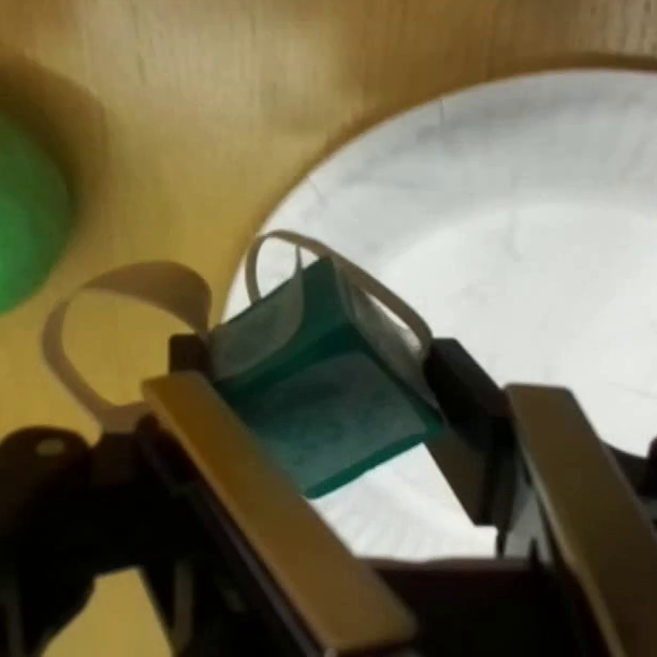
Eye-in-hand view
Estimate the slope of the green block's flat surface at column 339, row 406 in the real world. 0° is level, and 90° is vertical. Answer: 20°.
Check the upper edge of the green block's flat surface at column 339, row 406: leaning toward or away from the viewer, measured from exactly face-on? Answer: Toward the viewer.
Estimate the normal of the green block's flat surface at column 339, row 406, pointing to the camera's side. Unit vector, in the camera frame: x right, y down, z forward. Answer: [0.18, 0.43, -0.89]
